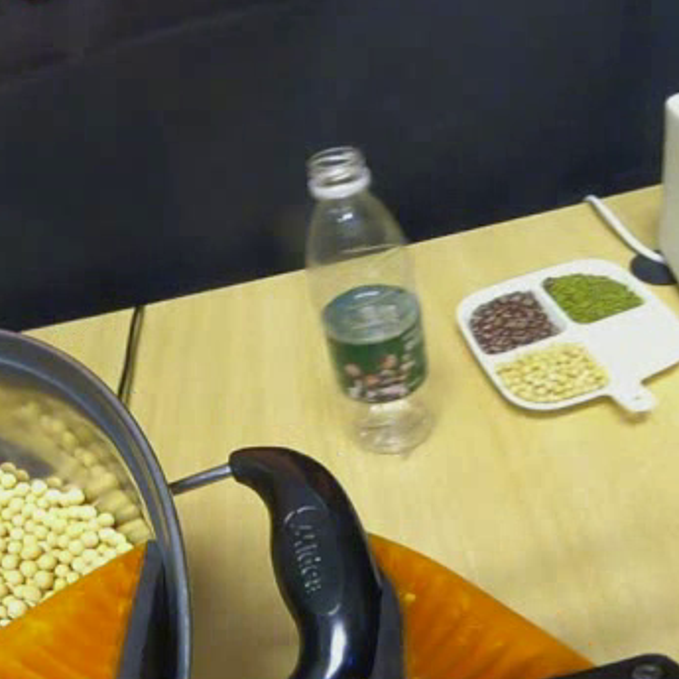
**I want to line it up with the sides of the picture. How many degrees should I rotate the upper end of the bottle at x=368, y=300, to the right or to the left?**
turn it 12 deg right

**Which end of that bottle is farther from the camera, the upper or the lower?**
lower

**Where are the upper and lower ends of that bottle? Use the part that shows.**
x=332, y=148 and x=398, y=453

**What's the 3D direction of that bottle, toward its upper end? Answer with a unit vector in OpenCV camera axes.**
x=-0.19, y=-0.87, z=-0.45

